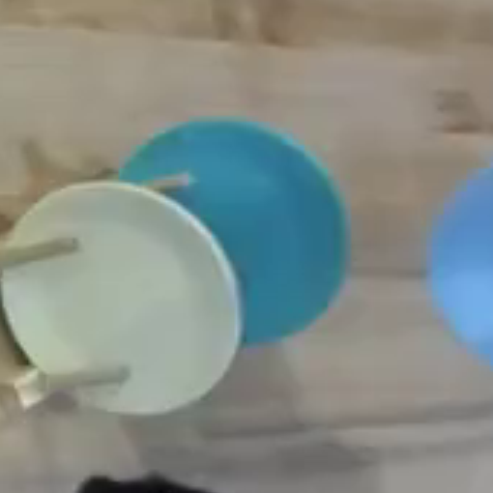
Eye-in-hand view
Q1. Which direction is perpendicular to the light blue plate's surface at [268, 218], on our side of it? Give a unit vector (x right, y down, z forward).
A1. [-0.44, 0.32, -0.84]

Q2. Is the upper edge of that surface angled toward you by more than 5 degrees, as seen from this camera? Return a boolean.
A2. true

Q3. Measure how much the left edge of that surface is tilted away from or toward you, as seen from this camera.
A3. away from me by 27 degrees

